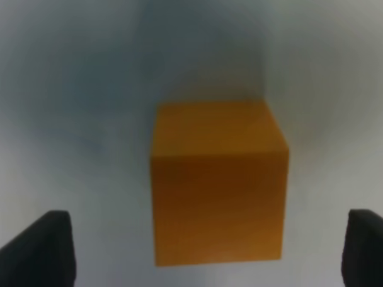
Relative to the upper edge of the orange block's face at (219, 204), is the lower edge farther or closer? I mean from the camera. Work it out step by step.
Normal (right, down, forward): x=0.06, y=0.46, z=-0.89
Result: Farther
